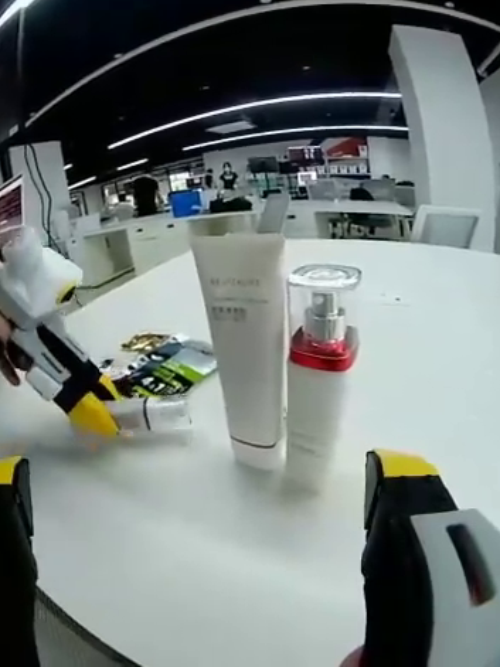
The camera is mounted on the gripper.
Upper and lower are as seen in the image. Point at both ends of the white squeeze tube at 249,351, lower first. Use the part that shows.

257,470 and 236,231

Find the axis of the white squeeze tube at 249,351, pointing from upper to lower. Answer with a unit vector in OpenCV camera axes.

x=0.09, y=0.91, z=0.42

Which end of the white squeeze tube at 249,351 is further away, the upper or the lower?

The lower end

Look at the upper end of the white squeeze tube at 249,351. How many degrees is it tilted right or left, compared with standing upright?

0 deg

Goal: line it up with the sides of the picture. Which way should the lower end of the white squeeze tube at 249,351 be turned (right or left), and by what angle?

Turn it left by 5 deg

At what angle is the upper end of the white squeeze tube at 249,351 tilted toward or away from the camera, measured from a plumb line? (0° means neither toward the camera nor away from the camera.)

Away from the camera by 3 deg

